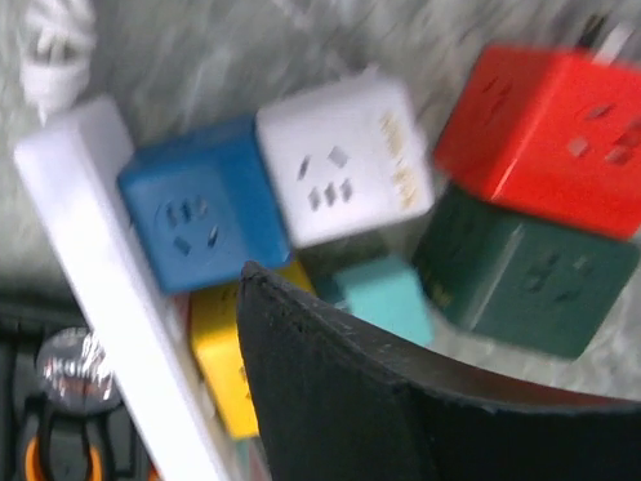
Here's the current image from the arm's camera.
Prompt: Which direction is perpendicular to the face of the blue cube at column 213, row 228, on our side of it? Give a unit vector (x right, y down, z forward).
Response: x=0.12, y=0.36, z=-0.93

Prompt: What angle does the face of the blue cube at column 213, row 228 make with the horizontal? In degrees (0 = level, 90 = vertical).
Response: 5 degrees

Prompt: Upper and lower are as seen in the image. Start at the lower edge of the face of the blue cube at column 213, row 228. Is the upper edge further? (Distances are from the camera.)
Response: No

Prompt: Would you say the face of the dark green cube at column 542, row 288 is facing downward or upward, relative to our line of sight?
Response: Down

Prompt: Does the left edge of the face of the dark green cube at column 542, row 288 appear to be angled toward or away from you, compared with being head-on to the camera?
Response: Toward

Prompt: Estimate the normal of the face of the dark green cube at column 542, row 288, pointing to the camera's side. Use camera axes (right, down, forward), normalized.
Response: x=0.23, y=0.37, z=-0.90

